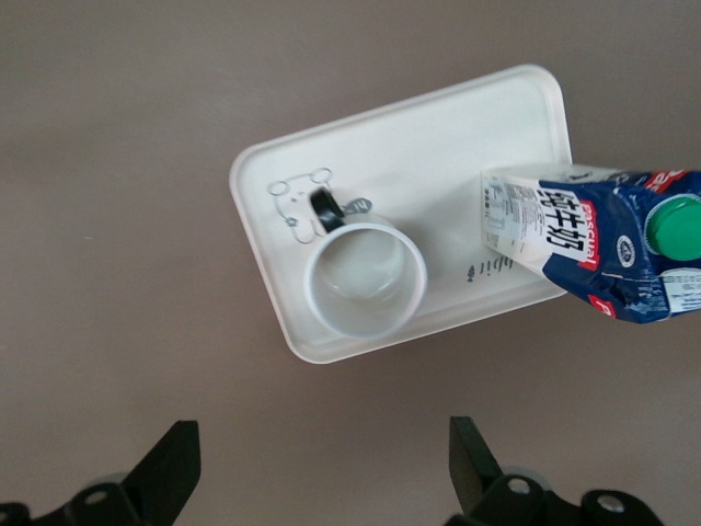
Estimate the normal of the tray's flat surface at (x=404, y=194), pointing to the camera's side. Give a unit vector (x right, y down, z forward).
[0.05, 0.25, -0.97]
